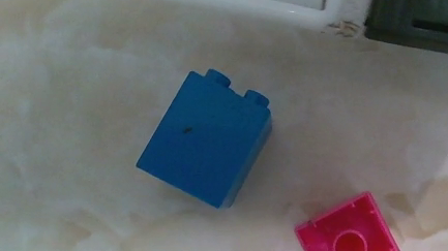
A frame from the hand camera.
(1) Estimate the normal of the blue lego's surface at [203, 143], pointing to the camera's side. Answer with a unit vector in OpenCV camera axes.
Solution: [-0.13, -0.17, -0.98]
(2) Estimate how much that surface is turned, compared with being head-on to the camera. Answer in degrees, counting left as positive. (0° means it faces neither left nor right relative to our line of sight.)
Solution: 10
